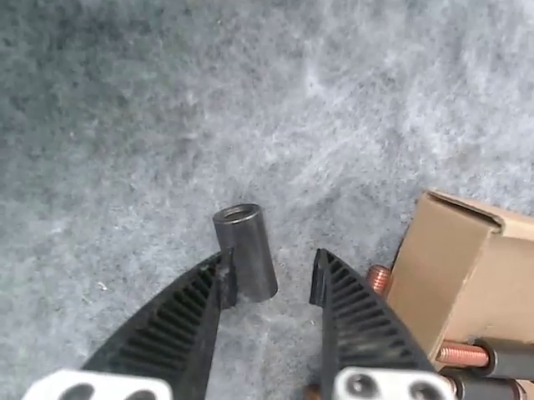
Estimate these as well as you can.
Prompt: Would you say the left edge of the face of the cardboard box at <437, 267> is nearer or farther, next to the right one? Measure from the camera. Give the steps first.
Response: Normal (right, down, forward): x=-0.91, y=-0.25, z=-0.32
Result: Farther.

